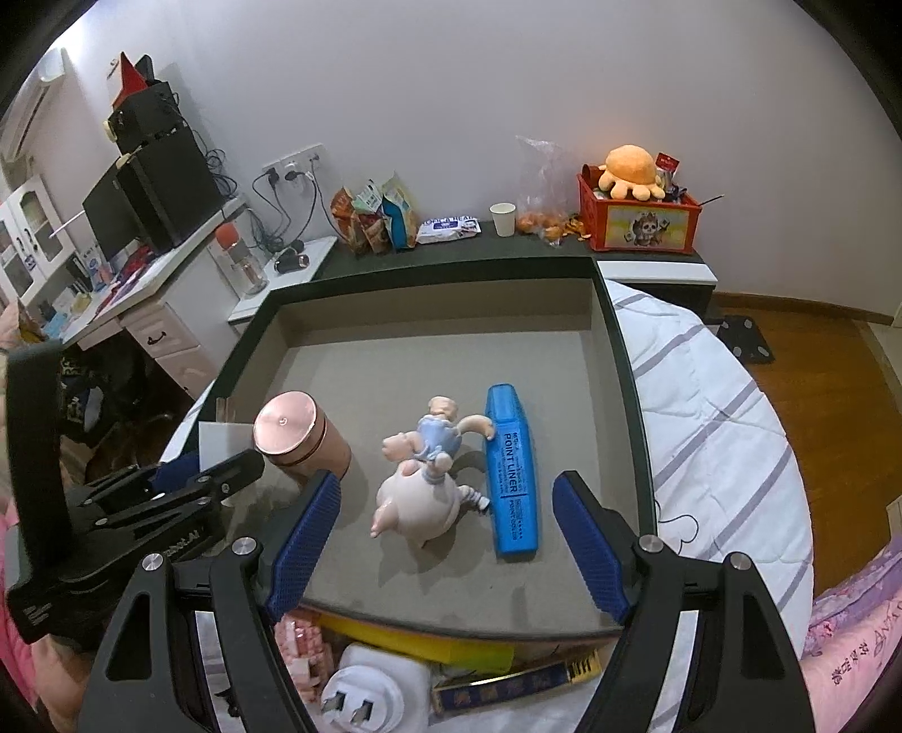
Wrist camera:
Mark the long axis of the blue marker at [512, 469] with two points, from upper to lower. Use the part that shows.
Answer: [504, 383] and [517, 554]
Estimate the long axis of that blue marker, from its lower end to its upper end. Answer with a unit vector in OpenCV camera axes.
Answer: x=0.00, y=-0.80, z=0.60
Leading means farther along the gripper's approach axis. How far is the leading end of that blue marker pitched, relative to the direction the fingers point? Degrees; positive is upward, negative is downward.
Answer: 42
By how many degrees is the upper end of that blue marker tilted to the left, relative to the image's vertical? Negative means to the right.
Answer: 4
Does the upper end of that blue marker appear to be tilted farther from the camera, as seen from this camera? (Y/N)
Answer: Y
